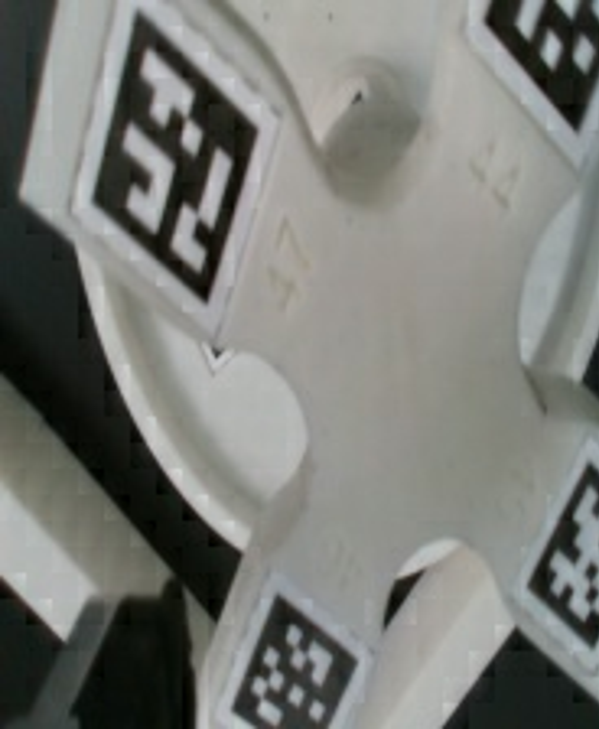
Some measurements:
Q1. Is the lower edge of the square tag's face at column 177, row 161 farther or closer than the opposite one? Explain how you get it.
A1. Normal (right, down, forward): [-0.04, 0.43, -0.90]
Result: farther

